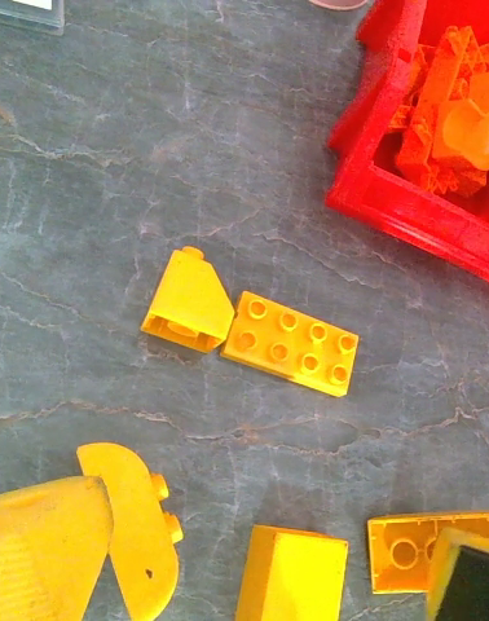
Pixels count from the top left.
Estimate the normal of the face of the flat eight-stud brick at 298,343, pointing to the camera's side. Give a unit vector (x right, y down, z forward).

[0.28, -0.24, -0.93]

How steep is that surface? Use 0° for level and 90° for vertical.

2 degrees.

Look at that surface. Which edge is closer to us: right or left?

The left edge.

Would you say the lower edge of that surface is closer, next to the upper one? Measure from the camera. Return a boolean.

True

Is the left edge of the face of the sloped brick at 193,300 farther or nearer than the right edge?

Nearer.

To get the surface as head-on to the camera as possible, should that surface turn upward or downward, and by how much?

Turn it 15 degrees downward.

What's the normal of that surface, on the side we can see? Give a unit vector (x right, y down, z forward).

[0.29, -0.24, -0.93]

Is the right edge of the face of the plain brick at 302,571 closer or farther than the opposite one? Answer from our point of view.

Farther.

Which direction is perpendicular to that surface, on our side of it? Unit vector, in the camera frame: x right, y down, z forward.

[0.27, -0.24, -0.93]

